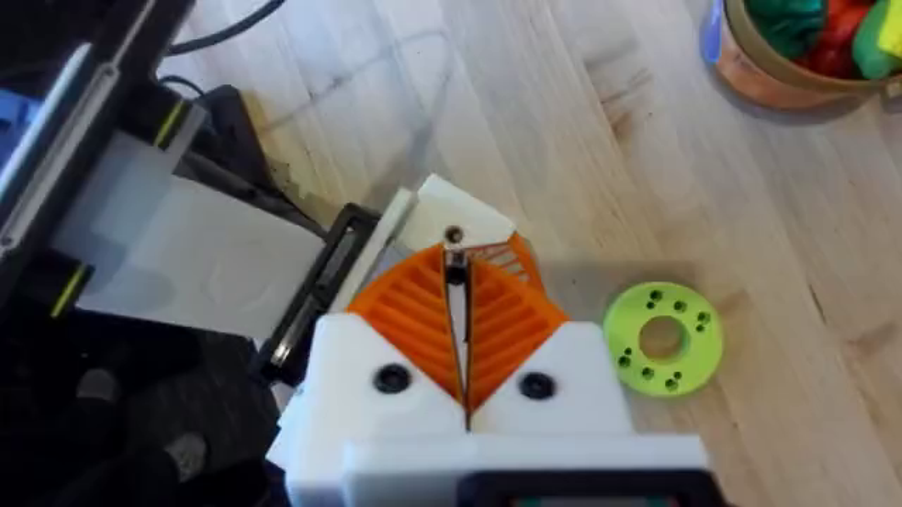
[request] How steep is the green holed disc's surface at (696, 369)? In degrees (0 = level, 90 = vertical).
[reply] 0°
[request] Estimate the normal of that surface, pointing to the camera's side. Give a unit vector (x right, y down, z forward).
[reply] [-0.15, -0.01, -0.99]
